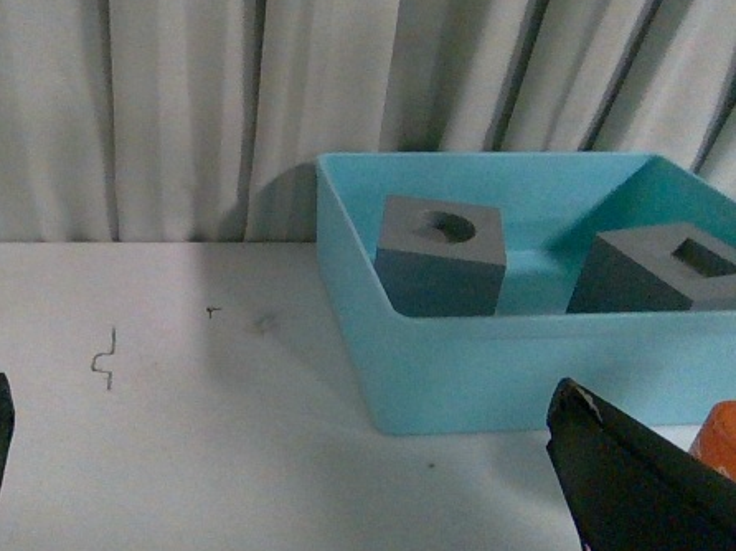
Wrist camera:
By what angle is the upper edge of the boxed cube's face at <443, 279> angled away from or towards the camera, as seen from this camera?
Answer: 29 degrees towards the camera
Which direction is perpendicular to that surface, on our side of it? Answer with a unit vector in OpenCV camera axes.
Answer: (-0.12, 0.48, -0.87)
